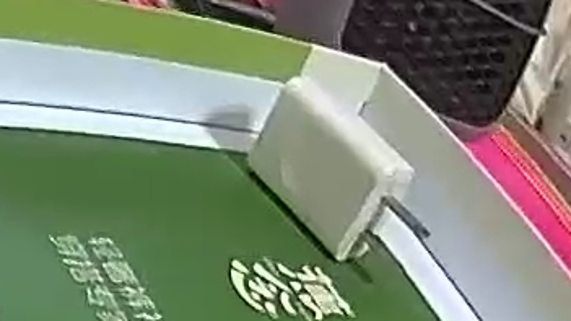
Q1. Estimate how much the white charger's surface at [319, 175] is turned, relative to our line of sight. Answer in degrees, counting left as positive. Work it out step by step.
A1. Normal (right, down, forward): [-0.49, 0.07, -0.87]
Result: 28

